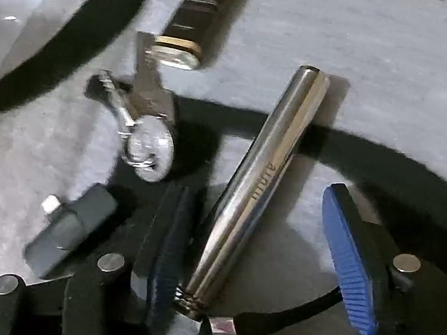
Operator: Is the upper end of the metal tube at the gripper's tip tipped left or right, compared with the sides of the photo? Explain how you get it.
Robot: Ends: upper [315, 68]; lower [183, 313]
Result: right
